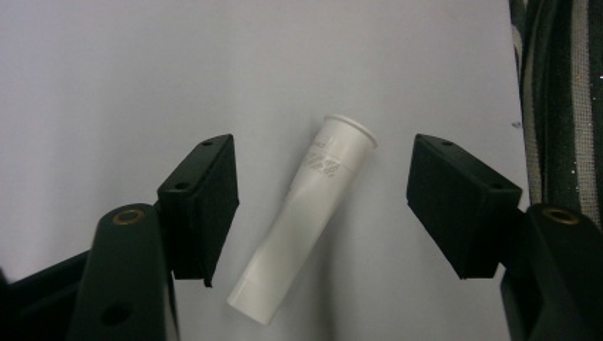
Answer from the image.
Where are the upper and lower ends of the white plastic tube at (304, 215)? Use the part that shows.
(355, 121) and (249, 316)
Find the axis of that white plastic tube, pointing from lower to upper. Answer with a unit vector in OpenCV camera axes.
x=0.48, y=-0.87, z=0.07
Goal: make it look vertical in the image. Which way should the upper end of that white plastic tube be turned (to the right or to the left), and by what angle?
Turn it left by 29 degrees.
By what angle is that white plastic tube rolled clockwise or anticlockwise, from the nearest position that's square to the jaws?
Clockwise by 31 degrees.
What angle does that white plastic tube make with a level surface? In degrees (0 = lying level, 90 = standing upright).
3 degrees.
